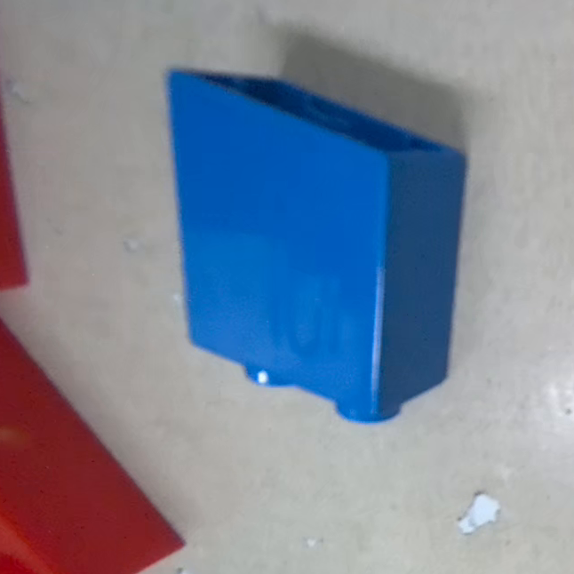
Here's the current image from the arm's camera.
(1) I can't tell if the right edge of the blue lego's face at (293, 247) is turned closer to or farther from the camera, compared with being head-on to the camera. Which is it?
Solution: Closer to the camera.
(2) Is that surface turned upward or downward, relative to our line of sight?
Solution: Downward.
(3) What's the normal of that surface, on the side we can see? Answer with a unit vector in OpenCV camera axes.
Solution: x=-0.73, y=0.25, z=-0.63
